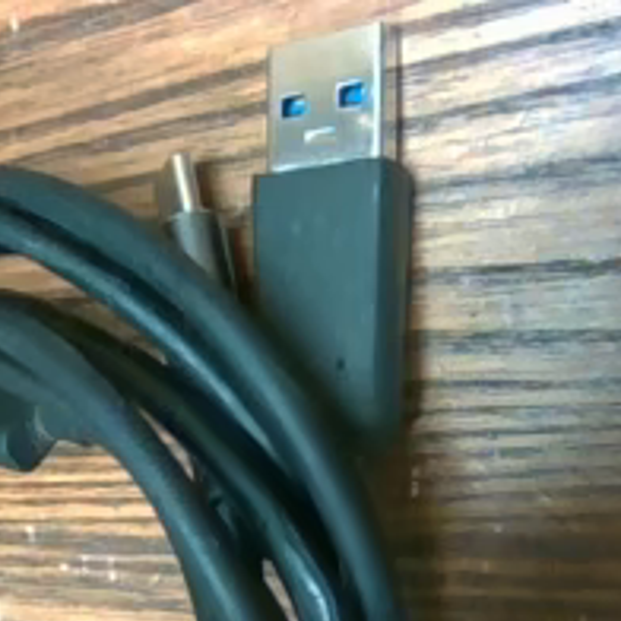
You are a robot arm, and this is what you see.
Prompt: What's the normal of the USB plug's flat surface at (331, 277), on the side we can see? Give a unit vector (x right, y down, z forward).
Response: x=-0.45, y=-0.04, z=-0.89

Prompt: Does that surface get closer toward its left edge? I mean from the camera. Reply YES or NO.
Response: NO

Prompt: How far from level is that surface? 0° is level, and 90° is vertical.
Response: 6 degrees

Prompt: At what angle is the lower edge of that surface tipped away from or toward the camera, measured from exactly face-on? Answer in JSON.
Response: {"direction": "toward", "degrees": 4}

